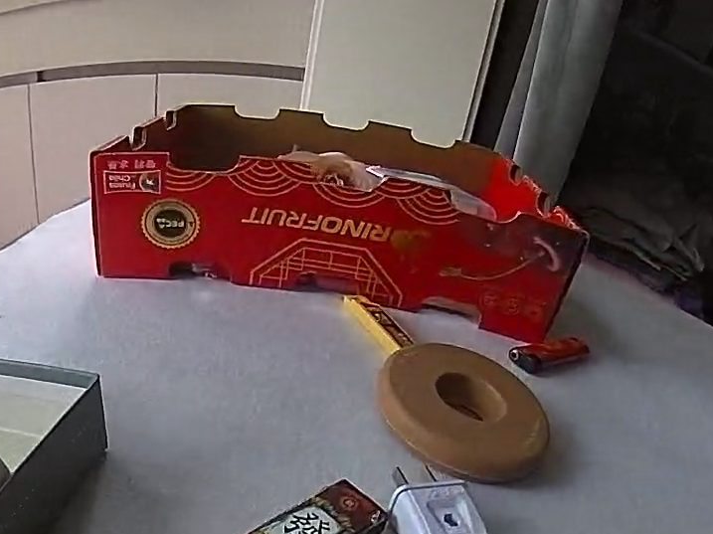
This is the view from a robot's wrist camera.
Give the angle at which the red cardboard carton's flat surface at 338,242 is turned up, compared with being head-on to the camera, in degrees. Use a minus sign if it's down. -21
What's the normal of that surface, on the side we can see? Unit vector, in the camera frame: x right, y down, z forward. (0.00, 0.39, -0.92)
